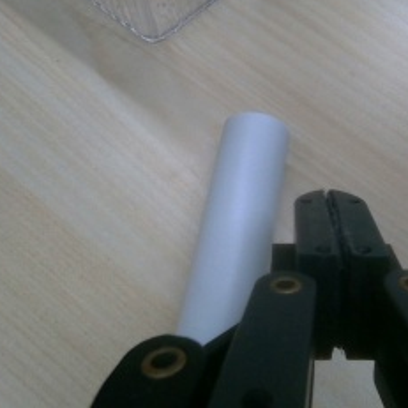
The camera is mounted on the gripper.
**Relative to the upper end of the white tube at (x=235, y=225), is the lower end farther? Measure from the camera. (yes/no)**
no

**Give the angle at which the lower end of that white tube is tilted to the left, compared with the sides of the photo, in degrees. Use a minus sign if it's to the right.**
14

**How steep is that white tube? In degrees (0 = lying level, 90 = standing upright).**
3°

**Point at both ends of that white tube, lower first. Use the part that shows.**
(x=205, y=344) and (x=264, y=114)

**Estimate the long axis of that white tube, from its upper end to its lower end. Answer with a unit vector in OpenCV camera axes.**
[-0.26, 0.92, -0.28]

